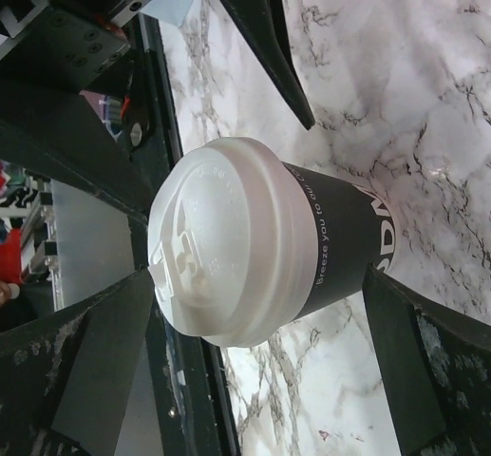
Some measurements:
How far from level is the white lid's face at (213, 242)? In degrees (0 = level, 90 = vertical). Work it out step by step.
Normal (right, down, forward): (-0.77, -0.05, -0.64)
Up: (-0.78, 0.00, -0.63)
Result: 3 deg
